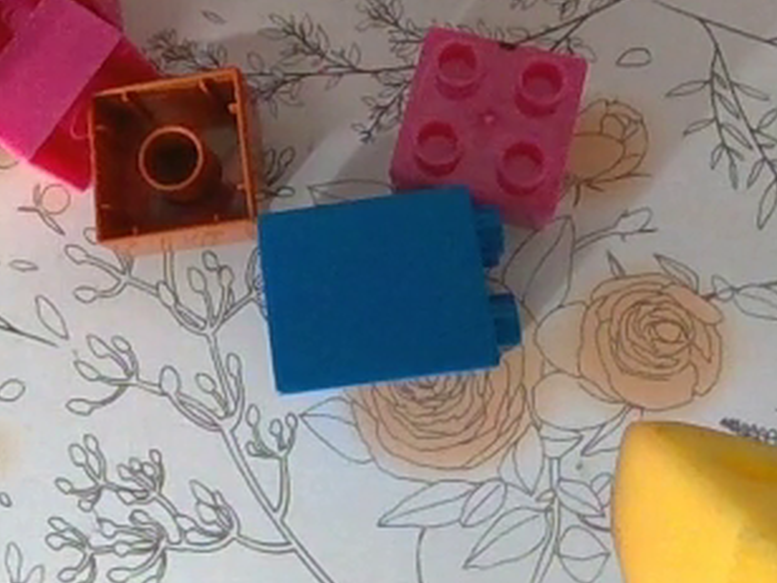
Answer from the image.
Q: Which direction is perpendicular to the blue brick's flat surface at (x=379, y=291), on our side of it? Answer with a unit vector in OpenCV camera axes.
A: [-0.04, -0.10, -0.99]
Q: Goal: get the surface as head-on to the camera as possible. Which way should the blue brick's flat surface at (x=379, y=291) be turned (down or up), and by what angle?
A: turn it 6 deg down
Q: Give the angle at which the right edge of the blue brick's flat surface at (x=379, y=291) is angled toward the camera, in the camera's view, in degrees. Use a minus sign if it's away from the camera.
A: 3
